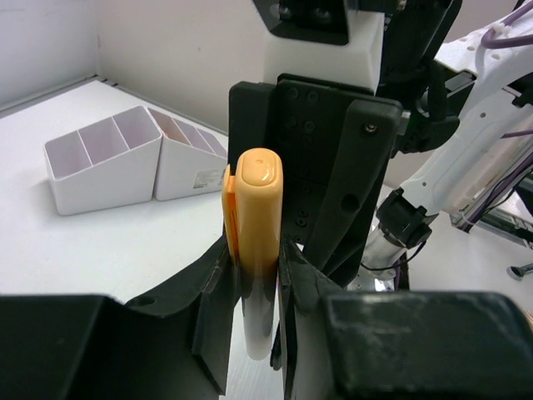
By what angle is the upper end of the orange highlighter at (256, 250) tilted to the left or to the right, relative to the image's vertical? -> Left by 1 deg
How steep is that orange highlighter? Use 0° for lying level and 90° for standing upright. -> 72 deg
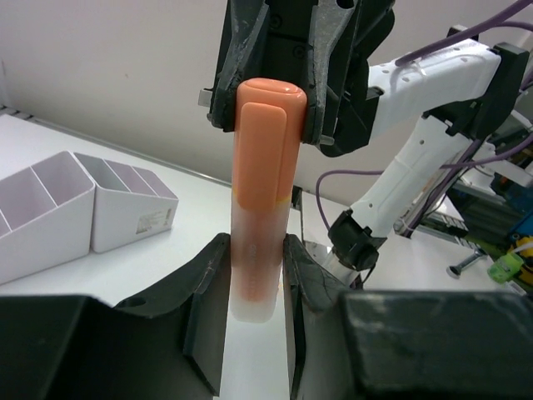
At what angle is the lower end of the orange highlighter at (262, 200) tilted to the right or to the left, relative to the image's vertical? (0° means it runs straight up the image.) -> Left by 4 deg
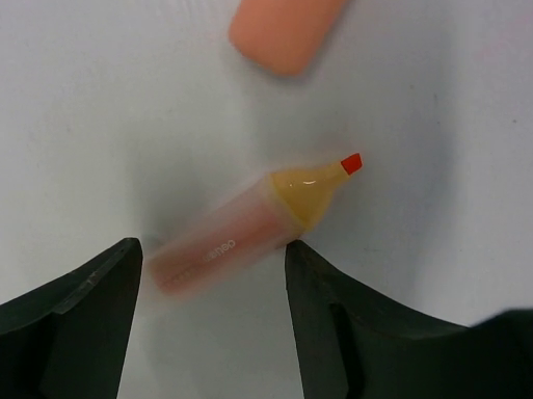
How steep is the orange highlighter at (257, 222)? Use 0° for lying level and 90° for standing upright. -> 2 deg
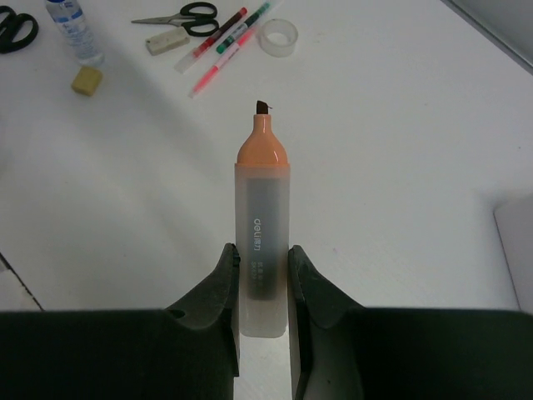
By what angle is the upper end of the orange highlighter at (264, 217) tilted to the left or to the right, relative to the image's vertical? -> Left by 1 deg
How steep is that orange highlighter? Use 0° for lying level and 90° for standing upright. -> 30 deg
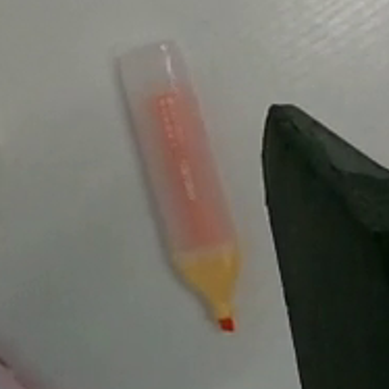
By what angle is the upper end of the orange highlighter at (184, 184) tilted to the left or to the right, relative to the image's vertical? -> Left by 18 deg
